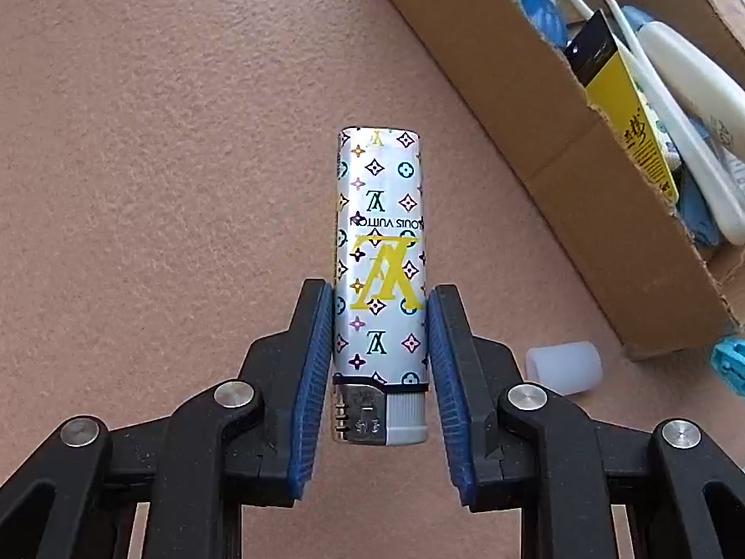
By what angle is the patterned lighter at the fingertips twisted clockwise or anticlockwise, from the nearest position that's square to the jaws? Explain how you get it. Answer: Ends: upper (377, 127); lower (385, 445)
Axis, lower to upper (right, down, forward): x=-0.02, y=-0.98, z=0.21
Fingers: x=0.00, y=-0.48, z=0.88
Result: 2 deg anticlockwise.
